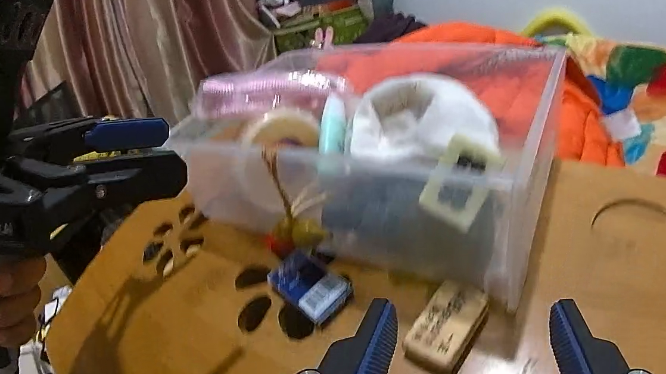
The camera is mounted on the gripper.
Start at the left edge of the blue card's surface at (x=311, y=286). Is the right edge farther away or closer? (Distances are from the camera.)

closer

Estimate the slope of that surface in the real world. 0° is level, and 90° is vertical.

1 deg

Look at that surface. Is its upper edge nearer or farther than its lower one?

farther

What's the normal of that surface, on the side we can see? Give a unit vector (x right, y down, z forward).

[-0.27, -0.80, -0.54]

